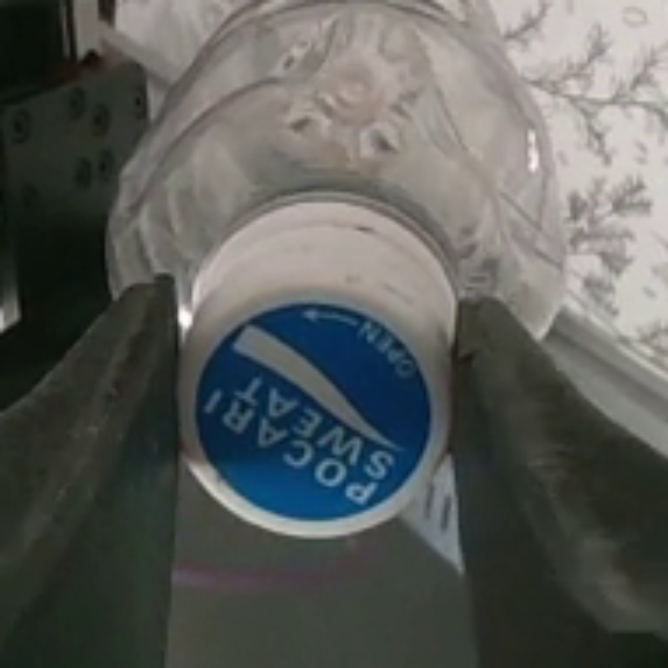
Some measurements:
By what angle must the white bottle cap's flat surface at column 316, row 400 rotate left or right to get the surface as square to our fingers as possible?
Turn it 2° left.
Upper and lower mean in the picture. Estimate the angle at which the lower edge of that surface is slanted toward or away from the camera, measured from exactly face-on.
24° away.
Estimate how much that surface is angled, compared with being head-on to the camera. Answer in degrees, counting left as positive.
0
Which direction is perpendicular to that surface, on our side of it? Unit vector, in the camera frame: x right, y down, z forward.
x=0.02, y=0.37, z=-0.93
